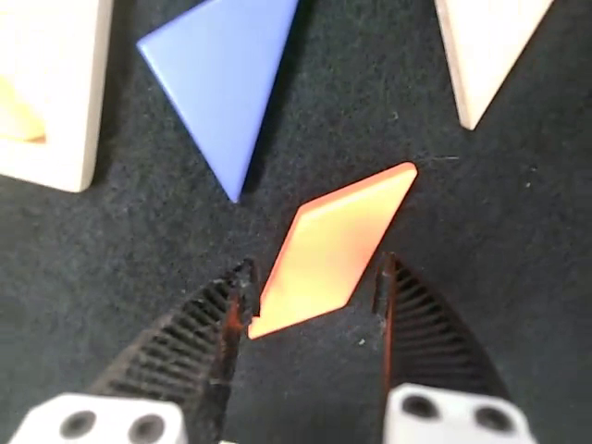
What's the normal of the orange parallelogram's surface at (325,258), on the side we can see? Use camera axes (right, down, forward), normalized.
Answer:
(0.06, 0.46, -0.88)
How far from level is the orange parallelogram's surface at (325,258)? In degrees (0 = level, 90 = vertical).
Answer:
5 degrees.
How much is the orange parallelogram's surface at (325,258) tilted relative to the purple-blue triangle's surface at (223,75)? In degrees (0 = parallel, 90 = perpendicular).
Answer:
3 degrees.
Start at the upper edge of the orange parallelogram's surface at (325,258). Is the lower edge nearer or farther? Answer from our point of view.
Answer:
Farther.
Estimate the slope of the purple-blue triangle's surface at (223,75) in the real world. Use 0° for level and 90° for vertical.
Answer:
2 degrees.
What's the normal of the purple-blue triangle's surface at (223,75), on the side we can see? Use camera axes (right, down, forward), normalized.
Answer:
(0.06, 0.42, -0.91)
